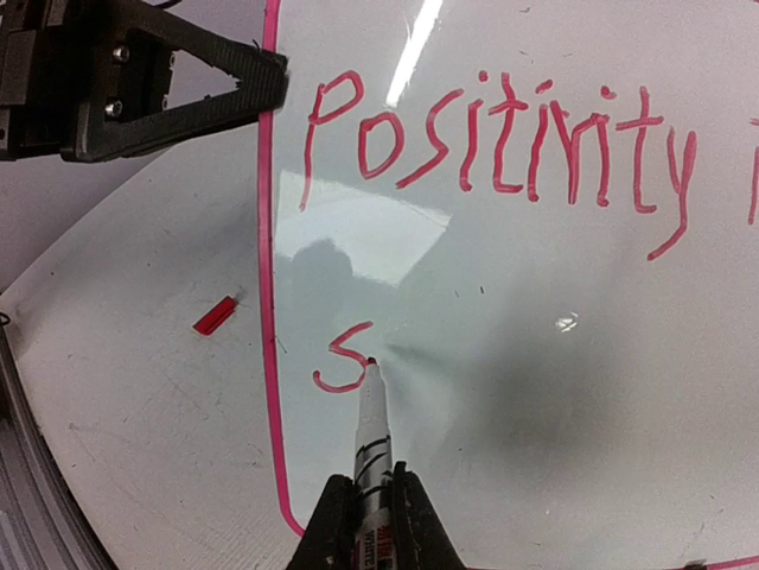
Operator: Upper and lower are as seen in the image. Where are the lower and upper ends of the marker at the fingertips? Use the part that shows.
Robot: x=375, y=569 and x=372, y=358
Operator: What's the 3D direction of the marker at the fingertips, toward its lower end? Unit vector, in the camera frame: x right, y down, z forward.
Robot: [0.02, 0.34, -0.94]
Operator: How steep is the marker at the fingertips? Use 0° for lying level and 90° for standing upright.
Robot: 29°
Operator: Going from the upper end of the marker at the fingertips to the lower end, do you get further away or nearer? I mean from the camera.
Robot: Nearer
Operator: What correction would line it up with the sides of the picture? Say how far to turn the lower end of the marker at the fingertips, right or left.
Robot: Turn it 1° left
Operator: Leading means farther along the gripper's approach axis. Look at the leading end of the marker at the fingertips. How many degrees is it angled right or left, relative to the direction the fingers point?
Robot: 0°
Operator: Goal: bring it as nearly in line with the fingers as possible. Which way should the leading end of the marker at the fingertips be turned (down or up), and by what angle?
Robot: Turn it 7° up
